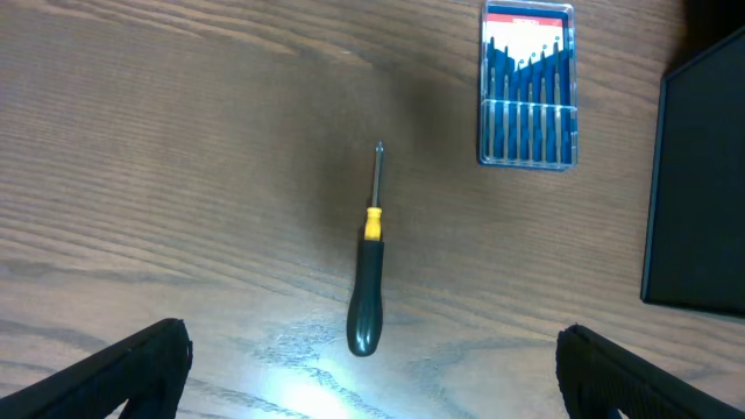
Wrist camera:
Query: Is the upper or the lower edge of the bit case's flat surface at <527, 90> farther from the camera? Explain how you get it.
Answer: Normal (right, down, forward): (0.00, -0.20, -0.98)
Result: the upper edge
